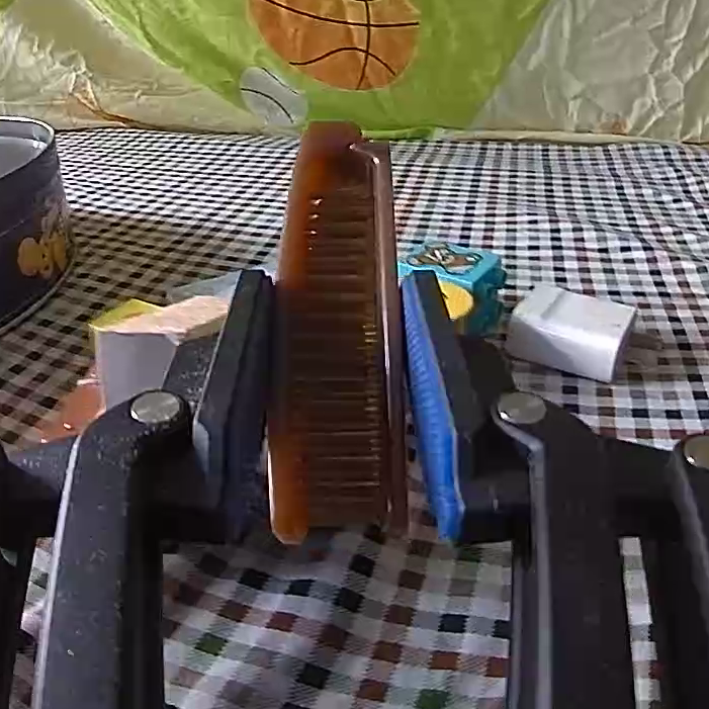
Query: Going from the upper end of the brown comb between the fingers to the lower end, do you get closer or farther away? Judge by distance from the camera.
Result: Closer
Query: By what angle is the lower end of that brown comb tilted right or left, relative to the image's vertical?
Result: 2° left
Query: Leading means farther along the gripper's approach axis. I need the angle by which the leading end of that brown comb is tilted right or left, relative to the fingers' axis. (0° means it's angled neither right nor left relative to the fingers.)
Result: 2° right
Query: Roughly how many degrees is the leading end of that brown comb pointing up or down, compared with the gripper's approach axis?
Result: 30° up
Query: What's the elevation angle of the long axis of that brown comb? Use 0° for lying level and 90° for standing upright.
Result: 31°
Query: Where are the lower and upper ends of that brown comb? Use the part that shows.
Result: 333,544 and 346,122
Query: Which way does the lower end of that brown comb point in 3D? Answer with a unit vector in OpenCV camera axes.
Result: x=-0.01, y=0.91, z=-0.41
